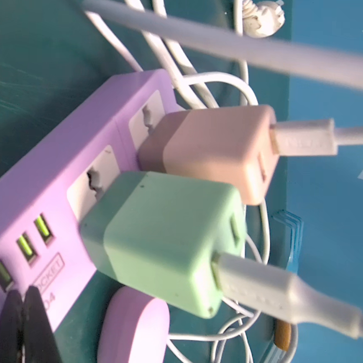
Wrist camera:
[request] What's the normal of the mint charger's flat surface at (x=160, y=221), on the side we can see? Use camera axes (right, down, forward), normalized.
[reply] (-0.11, -0.72, -0.68)
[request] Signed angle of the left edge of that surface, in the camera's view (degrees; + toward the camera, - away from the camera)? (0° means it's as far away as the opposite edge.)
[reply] -10
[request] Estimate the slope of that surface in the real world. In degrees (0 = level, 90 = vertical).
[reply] 86°
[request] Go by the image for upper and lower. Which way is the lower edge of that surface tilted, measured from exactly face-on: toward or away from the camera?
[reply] toward
